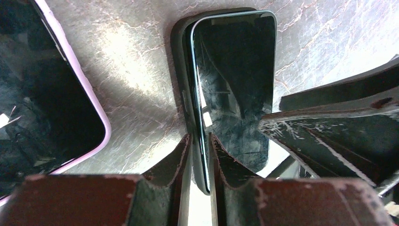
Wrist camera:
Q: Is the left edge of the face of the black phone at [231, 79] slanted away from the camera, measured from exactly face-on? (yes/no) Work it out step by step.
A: Normal (right, down, forward): x=0.53, y=0.32, z=-0.78
Result: no
